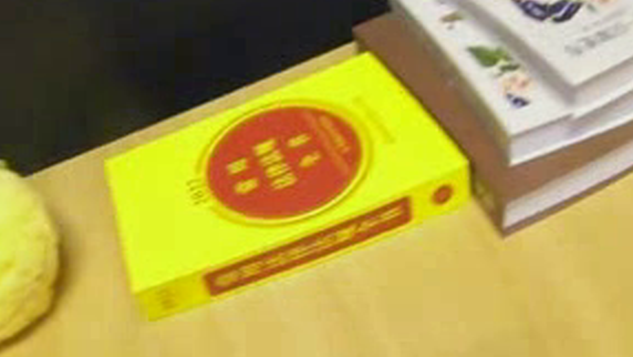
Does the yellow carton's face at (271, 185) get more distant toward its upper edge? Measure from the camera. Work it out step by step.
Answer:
Normal (right, down, forward): (-0.19, -0.72, -0.67)
Result: Yes
